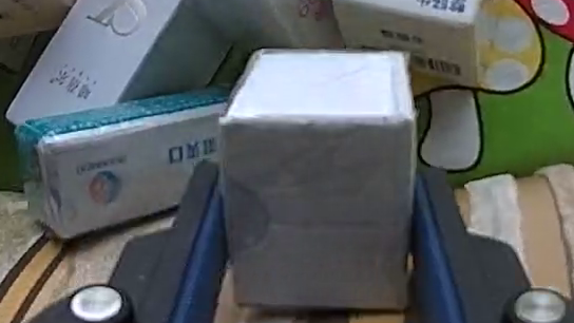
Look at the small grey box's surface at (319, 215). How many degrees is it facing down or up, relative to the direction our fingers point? 0°.
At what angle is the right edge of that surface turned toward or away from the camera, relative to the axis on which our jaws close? 5° toward.
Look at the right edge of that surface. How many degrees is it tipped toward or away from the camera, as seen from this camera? 6° toward.
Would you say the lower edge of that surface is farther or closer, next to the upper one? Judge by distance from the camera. Farther.
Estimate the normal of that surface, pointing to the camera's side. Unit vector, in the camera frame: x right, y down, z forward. (-0.14, 0.47, -0.87)
